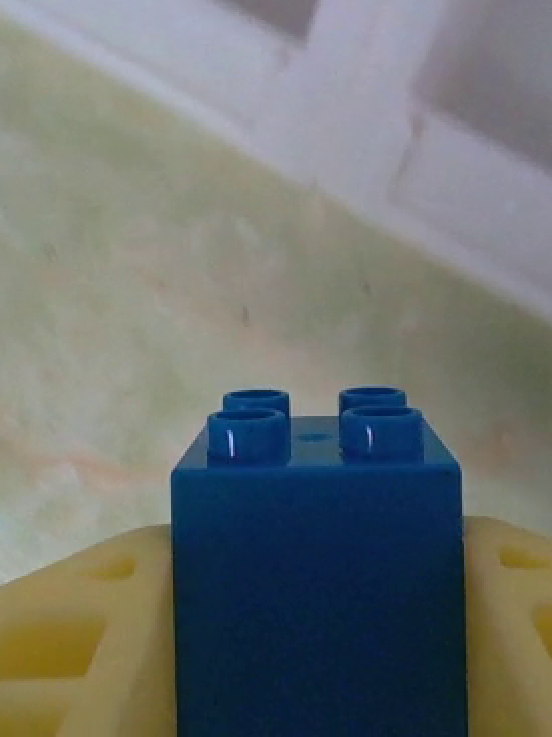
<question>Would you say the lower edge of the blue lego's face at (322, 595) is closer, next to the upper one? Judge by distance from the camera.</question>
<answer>no</answer>
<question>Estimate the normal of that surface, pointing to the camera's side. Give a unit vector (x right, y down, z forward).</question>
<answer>x=-0.01, y=0.11, z=-0.99</answer>
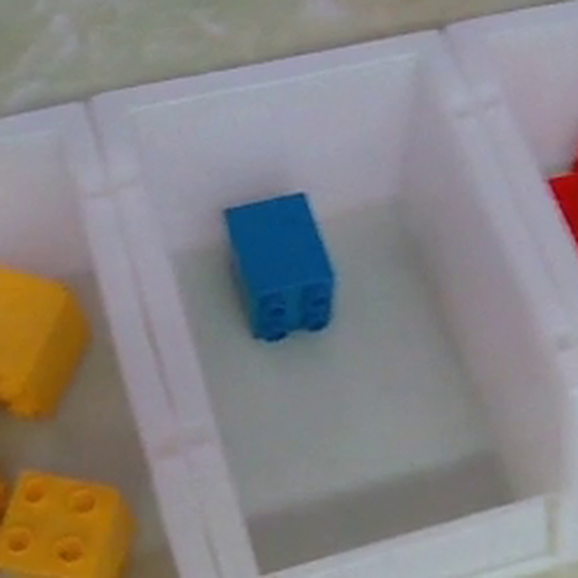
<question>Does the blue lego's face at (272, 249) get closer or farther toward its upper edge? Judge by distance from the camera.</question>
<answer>farther</answer>
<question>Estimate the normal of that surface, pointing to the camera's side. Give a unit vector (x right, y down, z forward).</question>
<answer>x=-0.01, y=-0.52, z=-0.85</answer>
